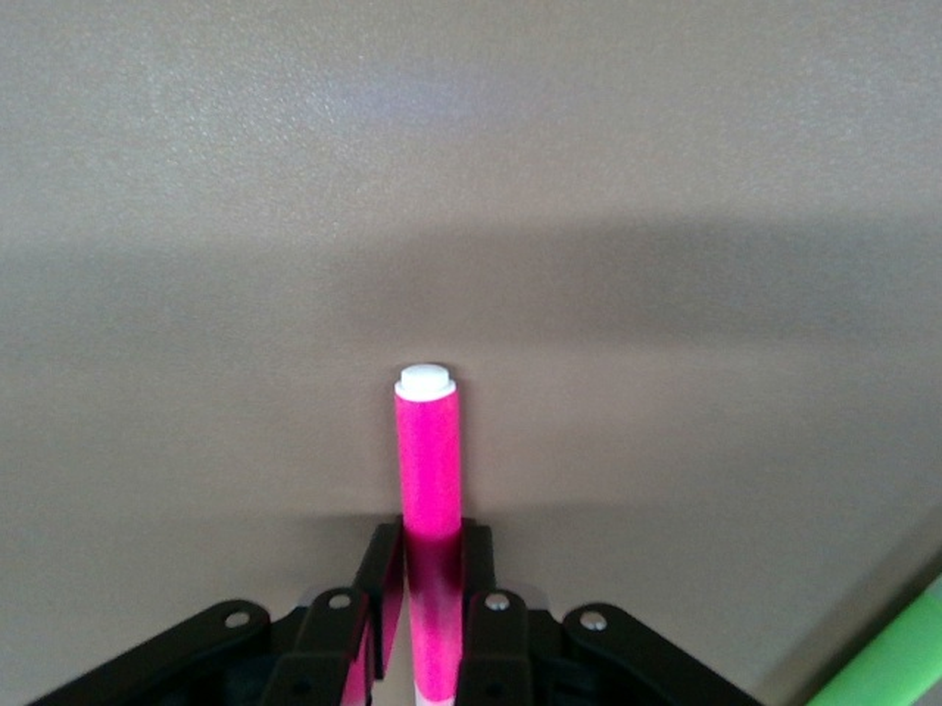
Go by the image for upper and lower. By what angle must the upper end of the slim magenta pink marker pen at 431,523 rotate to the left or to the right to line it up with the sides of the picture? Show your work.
Ends: upper 424,365; lower 440,705
Result: Turn it 3 deg to the right.
